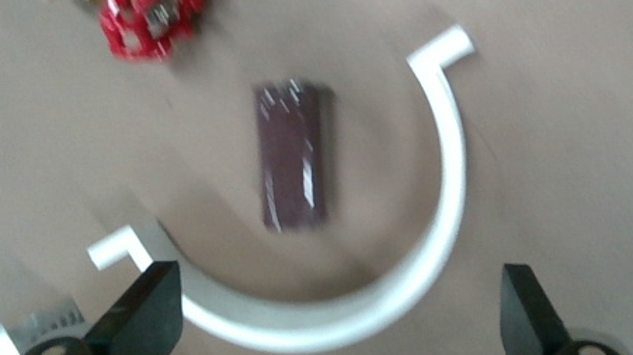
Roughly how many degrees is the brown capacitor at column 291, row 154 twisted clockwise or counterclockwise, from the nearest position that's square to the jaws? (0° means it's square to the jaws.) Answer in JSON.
{"direction": "none", "degrees": 0}
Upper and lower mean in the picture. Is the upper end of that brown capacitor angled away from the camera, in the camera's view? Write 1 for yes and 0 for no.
0
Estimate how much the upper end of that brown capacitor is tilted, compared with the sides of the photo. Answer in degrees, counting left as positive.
2
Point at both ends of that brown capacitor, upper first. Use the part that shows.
column 288, row 80 and column 294, row 229
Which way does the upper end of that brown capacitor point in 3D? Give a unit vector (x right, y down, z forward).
x=-0.04, y=-0.96, z=-0.27
